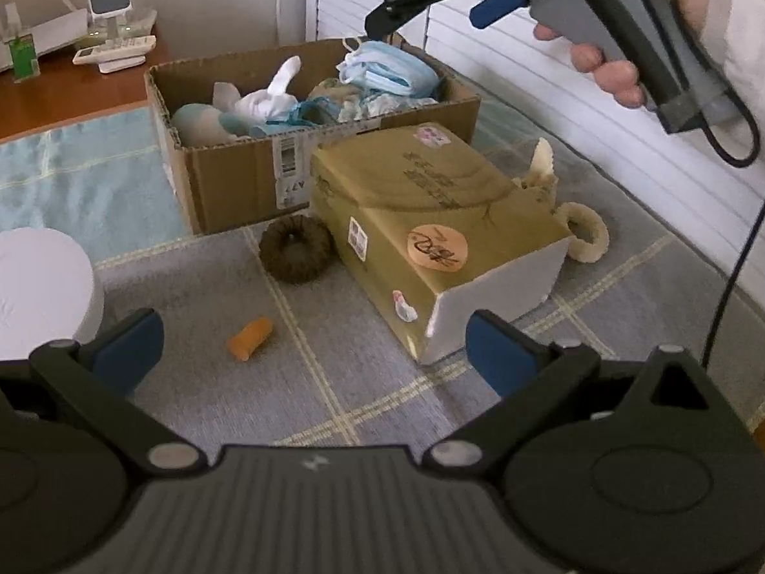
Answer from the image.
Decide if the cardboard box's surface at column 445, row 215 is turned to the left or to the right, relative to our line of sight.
Right.
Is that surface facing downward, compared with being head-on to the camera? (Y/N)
N
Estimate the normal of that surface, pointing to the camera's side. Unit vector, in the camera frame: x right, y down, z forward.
x=0.11, y=-0.65, z=-0.75
